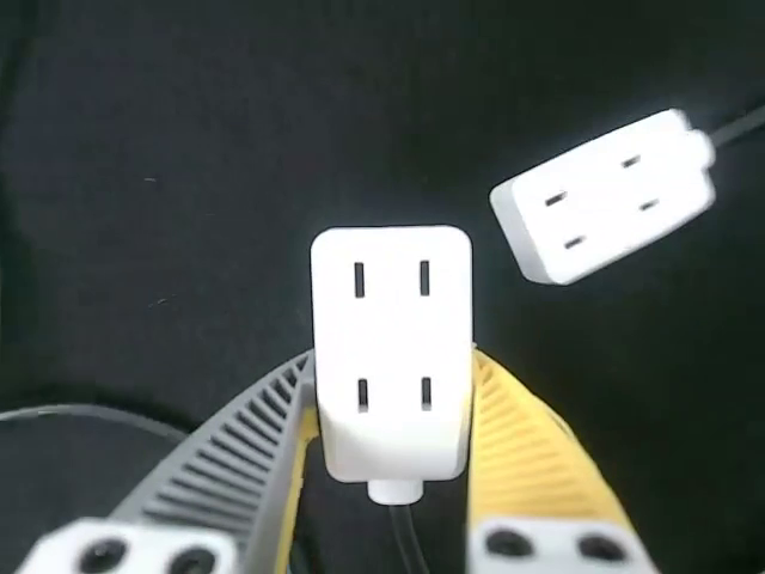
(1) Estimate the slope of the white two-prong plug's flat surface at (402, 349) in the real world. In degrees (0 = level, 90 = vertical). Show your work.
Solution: Normal (right, down, forward): (-0.02, 0.16, -0.99)
Up: (0.03, 0.18, -0.98)
Result: 3°.
